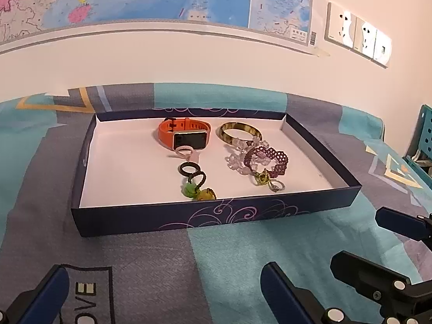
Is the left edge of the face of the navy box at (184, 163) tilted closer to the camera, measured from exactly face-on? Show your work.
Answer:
Normal (right, down, forward): x=0.17, y=-0.81, z=-0.56
Result: Yes
